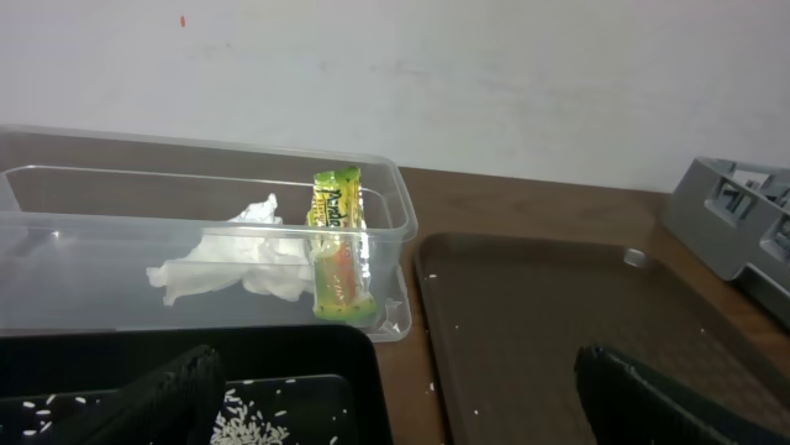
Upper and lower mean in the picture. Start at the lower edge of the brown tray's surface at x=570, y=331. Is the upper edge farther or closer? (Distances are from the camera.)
farther
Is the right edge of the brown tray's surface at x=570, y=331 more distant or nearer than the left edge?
more distant
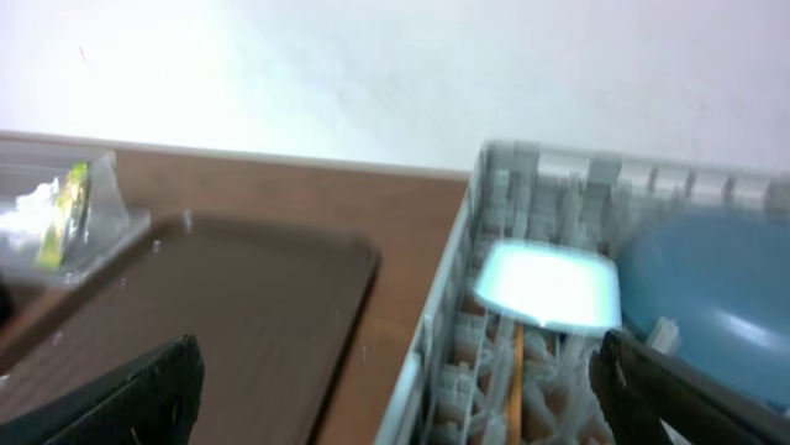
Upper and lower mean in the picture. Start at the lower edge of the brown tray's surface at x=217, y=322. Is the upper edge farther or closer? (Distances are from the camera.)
farther
